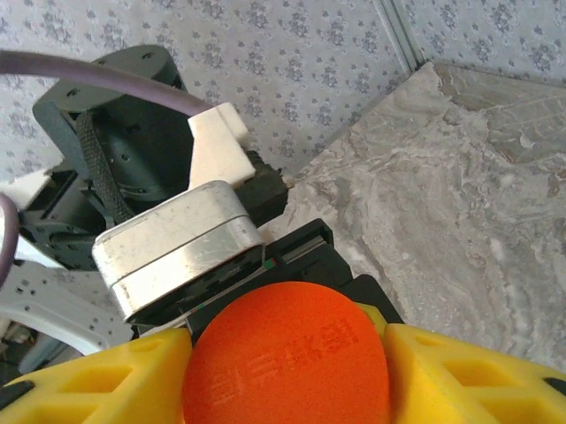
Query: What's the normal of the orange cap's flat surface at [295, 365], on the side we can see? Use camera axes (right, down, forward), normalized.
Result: (-0.04, -0.68, -0.73)
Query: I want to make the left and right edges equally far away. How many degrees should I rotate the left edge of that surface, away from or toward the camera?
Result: 0°
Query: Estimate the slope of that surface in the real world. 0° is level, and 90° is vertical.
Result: 33°
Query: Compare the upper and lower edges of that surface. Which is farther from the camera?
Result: The upper edge
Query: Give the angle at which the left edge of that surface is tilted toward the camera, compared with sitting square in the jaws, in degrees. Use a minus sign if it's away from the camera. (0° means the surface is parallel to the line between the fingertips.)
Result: -1
